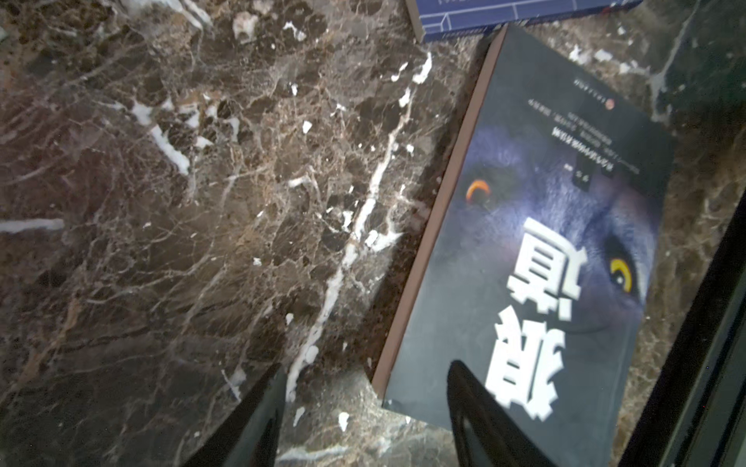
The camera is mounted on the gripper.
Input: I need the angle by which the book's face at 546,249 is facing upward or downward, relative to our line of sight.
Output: upward by 2 deg
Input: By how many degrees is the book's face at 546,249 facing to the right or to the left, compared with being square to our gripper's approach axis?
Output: to the right by 14 deg
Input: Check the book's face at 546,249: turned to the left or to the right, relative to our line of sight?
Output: to the right
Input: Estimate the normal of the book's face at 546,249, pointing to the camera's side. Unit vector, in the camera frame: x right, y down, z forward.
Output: (0.25, -0.06, -0.97)
